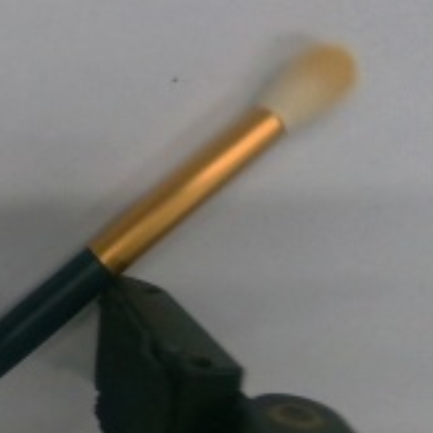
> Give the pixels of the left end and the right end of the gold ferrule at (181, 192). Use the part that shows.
(100, 261) and (273, 114)
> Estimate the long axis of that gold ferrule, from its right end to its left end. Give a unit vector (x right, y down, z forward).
[-0.72, 0.64, -0.25]
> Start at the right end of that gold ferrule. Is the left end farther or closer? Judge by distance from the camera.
closer
